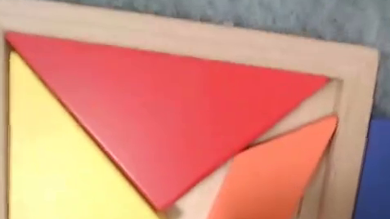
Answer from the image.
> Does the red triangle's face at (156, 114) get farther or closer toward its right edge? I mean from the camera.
closer
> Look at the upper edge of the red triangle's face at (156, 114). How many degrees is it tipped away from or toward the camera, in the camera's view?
4° toward the camera
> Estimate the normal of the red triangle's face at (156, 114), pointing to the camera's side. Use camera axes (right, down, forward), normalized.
x=-0.14, y=0.05, z=-0.99
